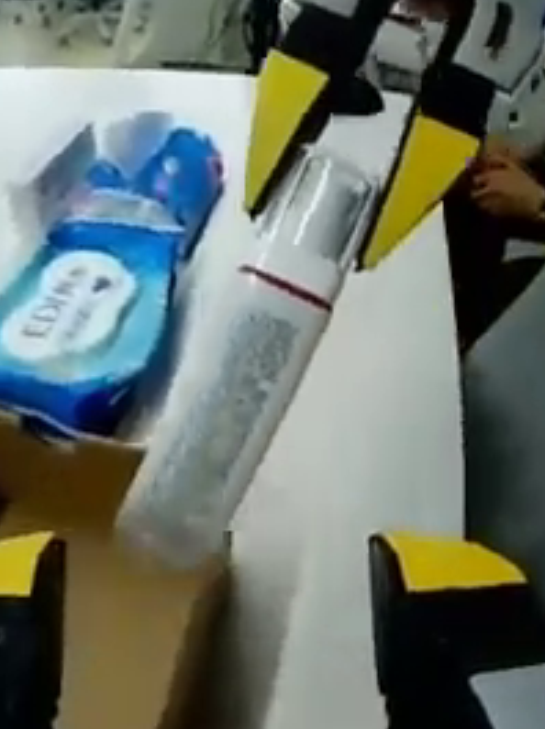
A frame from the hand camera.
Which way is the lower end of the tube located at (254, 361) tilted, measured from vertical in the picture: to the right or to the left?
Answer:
to the left
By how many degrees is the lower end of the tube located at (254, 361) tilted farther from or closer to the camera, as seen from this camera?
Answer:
2° closer to the camera
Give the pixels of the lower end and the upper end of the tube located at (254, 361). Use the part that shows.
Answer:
(156, 557) and (347, 160)
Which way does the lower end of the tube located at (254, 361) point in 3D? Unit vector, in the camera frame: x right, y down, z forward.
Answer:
x=-0.43, y=0.90, z=-0.03
